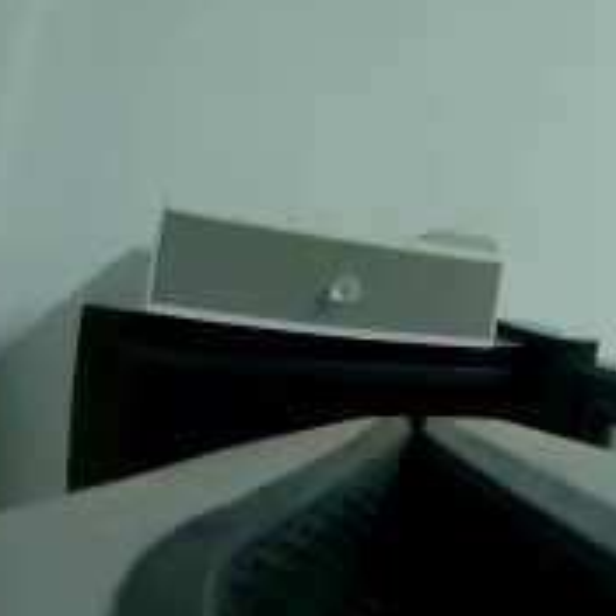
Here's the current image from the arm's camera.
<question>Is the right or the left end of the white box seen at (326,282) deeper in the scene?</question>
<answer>the right end</answer>
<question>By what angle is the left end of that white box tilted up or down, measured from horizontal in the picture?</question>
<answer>7° up</answer>
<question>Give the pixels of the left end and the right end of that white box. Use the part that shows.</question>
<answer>(151,256) and (498,300)</answer>
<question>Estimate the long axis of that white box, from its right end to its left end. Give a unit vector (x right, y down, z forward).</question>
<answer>x=-0.98, y=-0.12, z=-0.18</answer>
